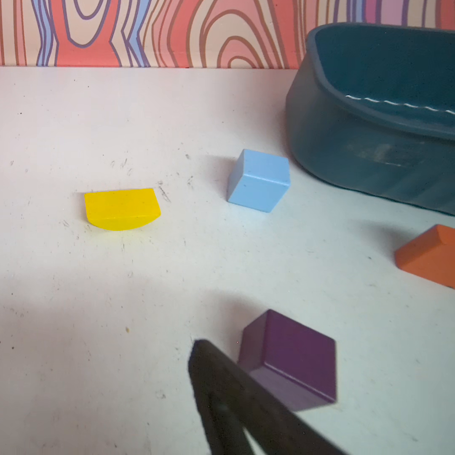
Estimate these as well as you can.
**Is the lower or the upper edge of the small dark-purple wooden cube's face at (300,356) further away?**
The upper edge.

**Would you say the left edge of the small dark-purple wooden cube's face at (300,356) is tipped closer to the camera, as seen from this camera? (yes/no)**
Yes.

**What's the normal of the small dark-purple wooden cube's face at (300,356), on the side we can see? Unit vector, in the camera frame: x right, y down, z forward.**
x=0.37, y=-0.57, z=-0.73

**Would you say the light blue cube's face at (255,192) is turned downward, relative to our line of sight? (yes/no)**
Yes.

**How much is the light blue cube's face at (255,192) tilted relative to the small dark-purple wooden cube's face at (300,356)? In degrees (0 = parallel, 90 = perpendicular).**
87 degrees.

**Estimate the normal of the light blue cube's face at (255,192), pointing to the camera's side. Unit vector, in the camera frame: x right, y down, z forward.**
x=-0.03, y=0.74, z=-0.67

